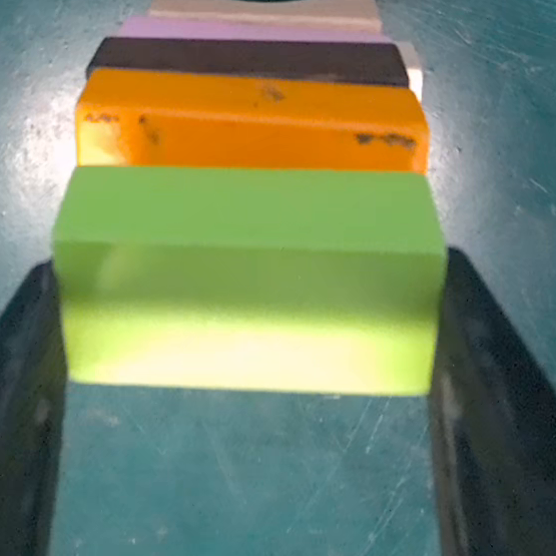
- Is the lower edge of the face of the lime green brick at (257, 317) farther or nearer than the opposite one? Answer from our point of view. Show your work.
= Normal (right, down, forward): (0.01, 0.63, -0.77)
Result: Farther
